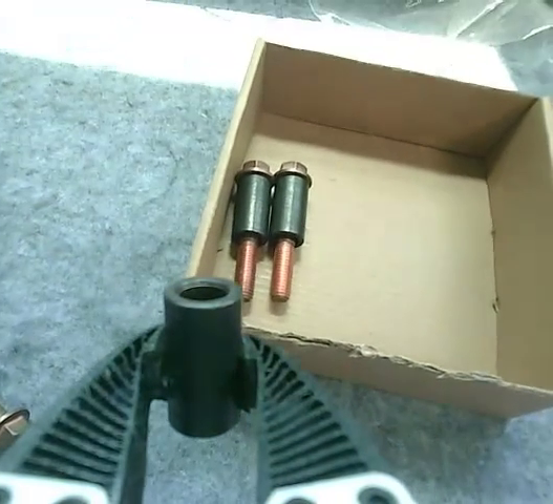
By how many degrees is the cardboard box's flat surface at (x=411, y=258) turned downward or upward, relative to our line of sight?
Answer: 30 degrees up
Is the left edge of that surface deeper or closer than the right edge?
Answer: Closer
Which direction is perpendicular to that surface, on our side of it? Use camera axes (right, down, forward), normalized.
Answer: (0.15, -0.47, -0.87)
